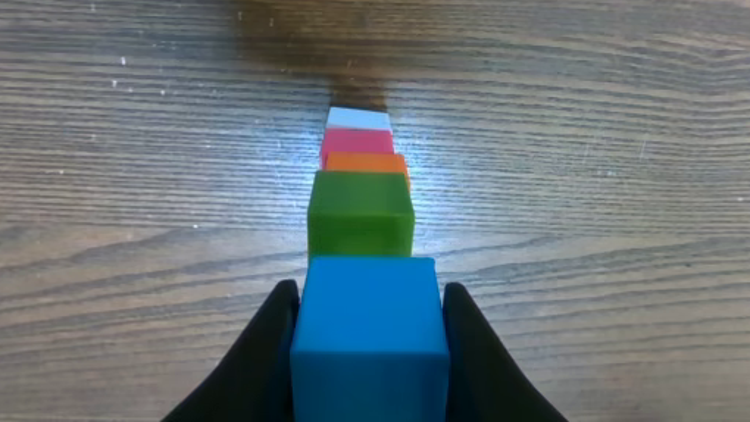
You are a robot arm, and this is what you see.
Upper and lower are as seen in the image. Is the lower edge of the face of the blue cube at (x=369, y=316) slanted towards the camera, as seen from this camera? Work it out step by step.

Normal (right, down, forward): (0.02, -0.81, -0.58)
Result: Yes.

